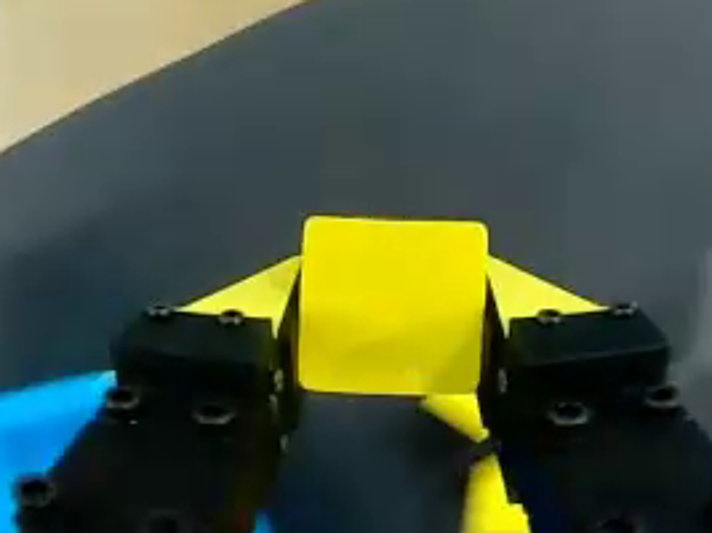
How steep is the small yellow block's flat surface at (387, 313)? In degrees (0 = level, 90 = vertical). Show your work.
Normal (right, down, forward): (-0.07, 0.03, -1.00)
Up: (-0.16, -0.09, -0.98)
Result: 9 deg
